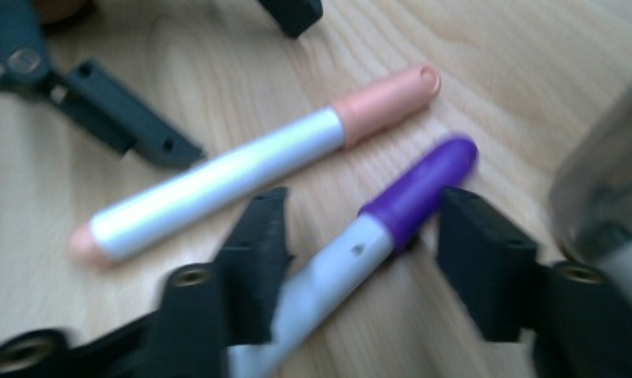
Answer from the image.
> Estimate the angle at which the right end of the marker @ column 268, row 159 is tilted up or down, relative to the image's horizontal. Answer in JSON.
{"direction": "up", "degrees": 26}
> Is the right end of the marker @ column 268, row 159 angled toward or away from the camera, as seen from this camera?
Away.
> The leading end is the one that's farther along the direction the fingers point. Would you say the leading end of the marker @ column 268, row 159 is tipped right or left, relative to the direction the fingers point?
Right.
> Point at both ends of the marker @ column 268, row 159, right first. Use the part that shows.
column 438, row 76 and column 72, row 256
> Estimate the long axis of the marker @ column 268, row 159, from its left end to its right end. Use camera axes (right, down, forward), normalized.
x=0.86, y=-0.46, z=0.23
